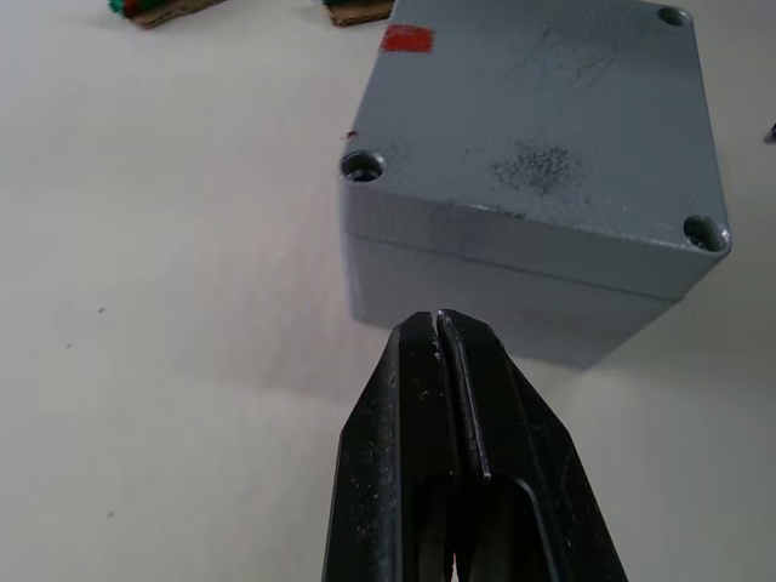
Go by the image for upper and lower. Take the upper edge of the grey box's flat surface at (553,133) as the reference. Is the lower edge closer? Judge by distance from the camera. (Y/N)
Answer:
Y
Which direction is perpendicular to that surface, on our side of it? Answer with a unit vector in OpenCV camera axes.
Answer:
[0.05, -0.50, -0.87]
